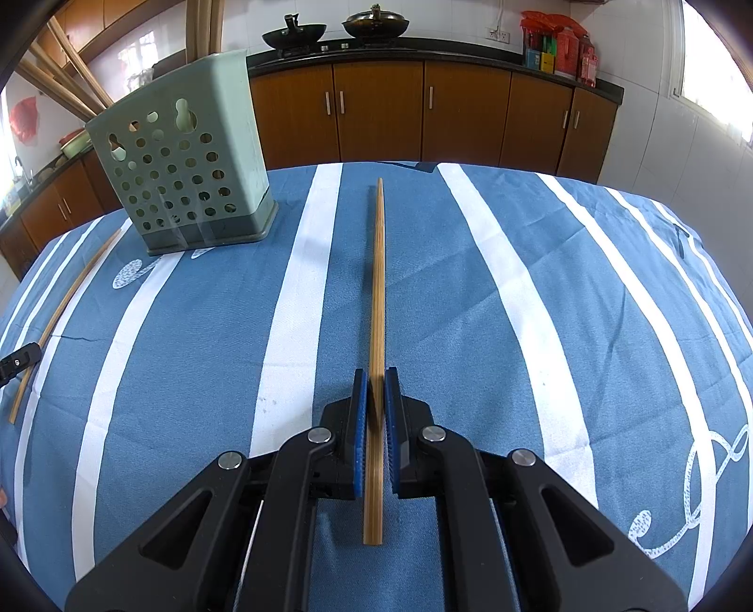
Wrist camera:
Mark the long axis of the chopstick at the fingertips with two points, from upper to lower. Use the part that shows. (380, 178) and (372, 544)
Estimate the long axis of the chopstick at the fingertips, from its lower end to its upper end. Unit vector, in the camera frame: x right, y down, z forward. [0.02, -0.78, 0.63]
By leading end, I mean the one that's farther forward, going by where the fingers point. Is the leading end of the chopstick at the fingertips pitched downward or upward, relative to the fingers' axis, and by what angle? 36° upward
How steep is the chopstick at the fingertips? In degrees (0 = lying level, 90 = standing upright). 2°
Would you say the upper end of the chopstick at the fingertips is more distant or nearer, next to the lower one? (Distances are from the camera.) More distant
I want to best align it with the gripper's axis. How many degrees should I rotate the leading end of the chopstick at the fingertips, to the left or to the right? Turn it 1° to the left
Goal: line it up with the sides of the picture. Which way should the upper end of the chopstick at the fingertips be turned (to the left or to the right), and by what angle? Turn it 1° to the left
